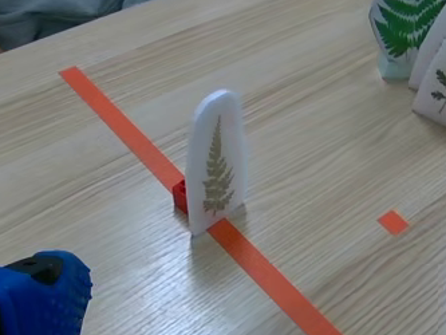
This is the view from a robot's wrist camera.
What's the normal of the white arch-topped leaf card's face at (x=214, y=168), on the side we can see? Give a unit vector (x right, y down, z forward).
x=0.69, y=0.46, z=-0.56
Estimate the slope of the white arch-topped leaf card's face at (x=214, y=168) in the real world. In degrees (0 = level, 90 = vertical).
84°
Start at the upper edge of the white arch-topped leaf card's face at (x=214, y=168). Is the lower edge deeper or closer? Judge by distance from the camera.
Deeper
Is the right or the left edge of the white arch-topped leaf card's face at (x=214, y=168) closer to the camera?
The left edge
